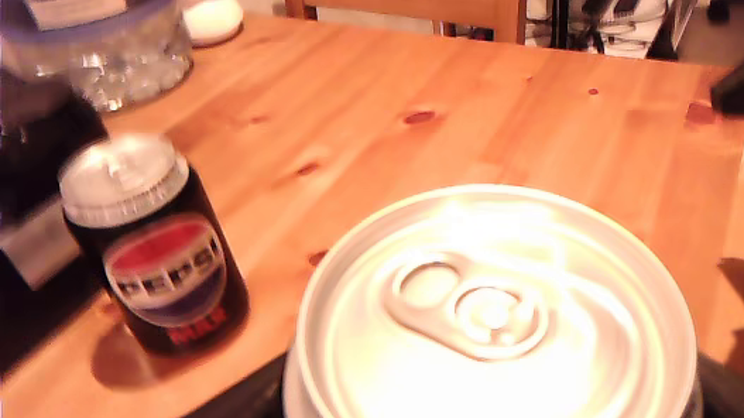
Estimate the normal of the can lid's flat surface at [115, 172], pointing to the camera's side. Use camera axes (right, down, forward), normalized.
(-0.10, -0.75, -0.66)
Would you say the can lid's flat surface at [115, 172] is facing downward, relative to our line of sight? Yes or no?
no
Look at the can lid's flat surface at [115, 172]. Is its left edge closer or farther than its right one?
farther
